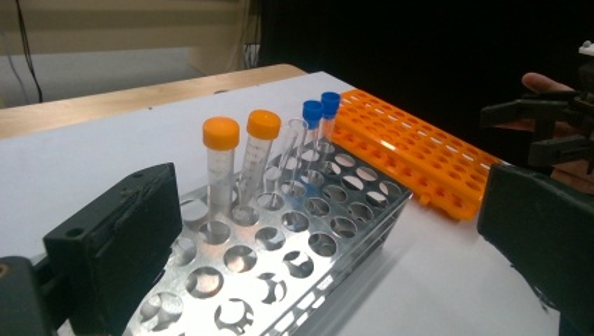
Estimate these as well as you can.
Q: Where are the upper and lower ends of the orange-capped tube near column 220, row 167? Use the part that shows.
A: column 222, row 116 and column 219, row 217
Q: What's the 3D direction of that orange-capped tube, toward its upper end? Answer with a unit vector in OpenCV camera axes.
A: (0.18, -0.75, -0.64)
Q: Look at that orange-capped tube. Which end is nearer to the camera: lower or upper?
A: The upper end.
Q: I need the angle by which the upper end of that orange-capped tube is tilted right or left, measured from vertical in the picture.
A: 2° right.
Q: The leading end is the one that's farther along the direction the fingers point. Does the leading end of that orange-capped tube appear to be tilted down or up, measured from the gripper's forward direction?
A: Down.
